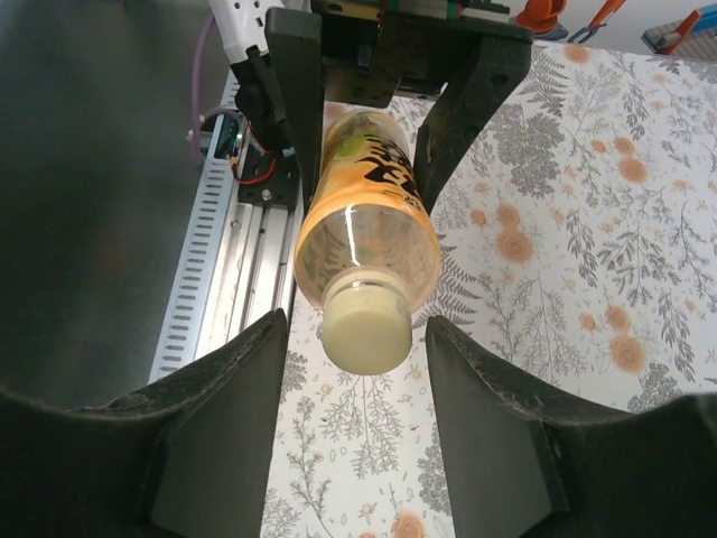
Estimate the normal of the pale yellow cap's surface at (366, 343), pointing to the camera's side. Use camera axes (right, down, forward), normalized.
(0.03, 0.49, -0.87)

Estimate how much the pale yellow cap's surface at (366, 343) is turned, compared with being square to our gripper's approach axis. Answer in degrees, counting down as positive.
-21

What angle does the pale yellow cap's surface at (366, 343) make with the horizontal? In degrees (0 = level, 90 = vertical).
52 degrees.

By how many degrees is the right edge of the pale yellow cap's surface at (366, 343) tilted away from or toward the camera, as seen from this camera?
3 degrees away from the camera.

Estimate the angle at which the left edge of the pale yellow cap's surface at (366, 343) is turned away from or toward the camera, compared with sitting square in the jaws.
2 degrees toward the camera.

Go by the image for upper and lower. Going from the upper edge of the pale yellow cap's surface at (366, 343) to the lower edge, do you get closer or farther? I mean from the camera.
Farther.

